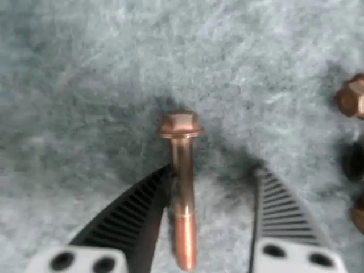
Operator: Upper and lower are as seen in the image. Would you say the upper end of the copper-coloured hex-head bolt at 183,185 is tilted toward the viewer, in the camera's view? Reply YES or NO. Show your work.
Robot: Ends: upper 180,110; lower 187,270
Axis, lower to upper (right, down, forward): x=-0.04, y=-0.97, z=-0.24
Result: YES
